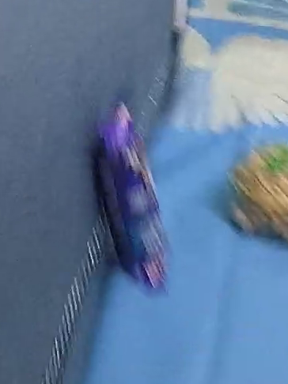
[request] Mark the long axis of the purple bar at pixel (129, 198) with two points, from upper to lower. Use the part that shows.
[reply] (110, 105) and (150, 290)
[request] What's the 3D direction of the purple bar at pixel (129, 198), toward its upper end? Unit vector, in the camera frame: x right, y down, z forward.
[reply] (-0.15, -0.74, -0.66)
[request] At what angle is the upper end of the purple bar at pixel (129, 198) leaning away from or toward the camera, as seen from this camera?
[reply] 43° toward the camera
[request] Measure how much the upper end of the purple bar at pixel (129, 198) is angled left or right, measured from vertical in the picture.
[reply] 12° left
